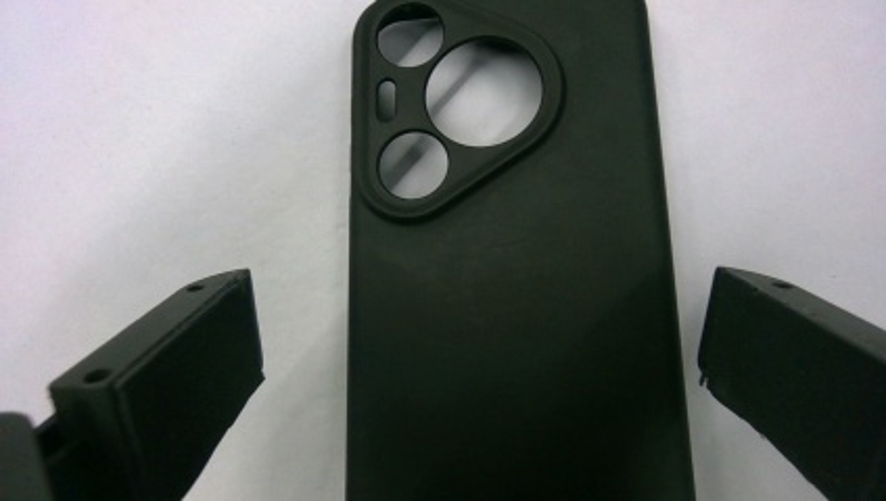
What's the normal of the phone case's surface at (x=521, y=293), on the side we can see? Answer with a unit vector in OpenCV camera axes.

[-0.12, -0.14, -0.98]

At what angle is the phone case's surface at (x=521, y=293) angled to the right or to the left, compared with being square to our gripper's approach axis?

left by 8 degrees

